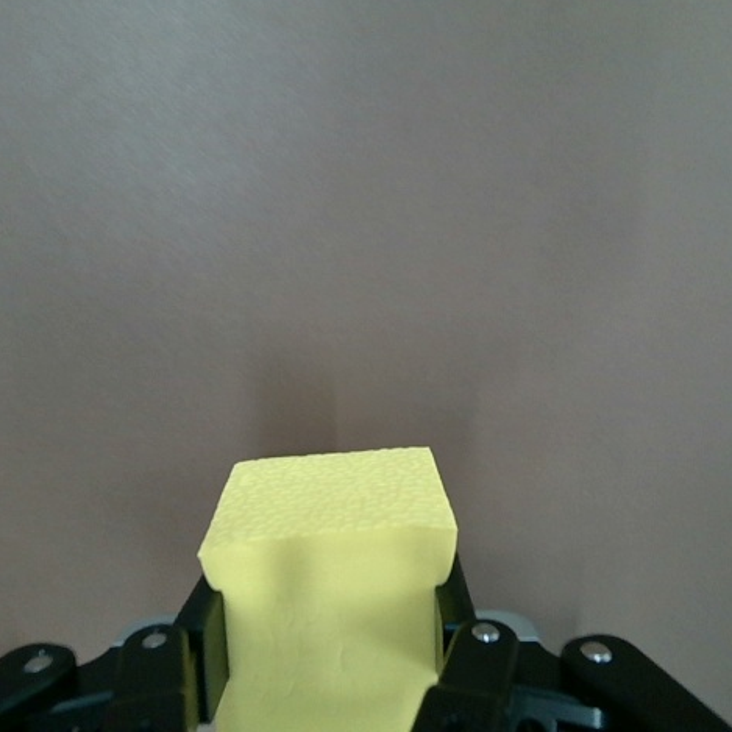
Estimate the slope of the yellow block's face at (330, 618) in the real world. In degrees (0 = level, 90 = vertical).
2 degrees

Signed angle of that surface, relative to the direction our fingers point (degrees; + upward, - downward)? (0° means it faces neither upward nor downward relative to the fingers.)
0

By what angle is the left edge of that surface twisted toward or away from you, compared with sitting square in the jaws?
4 degrees toward me

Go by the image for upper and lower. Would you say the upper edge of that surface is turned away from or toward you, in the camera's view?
Toward me

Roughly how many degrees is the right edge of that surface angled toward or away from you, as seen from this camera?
0 degrees

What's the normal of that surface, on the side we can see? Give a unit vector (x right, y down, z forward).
[0.06, 0.13, -0.99]

